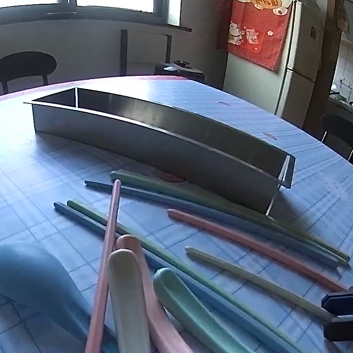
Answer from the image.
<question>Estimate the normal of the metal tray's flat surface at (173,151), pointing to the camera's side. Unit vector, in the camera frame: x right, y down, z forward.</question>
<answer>(-0.43, 0.48, -0.76)</answer>
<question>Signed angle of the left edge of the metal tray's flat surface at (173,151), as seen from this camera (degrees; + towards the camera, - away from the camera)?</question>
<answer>-28</answer>
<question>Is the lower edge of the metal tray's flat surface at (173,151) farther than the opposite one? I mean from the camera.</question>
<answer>Yes.</answer>
